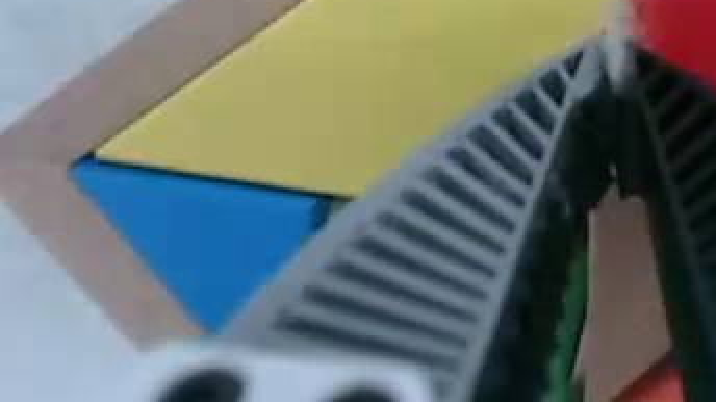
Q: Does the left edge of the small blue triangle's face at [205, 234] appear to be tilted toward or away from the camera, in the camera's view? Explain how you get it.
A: Normal (right, down, forward): (-0.28, 0.40, -0.87)
Result: Away.
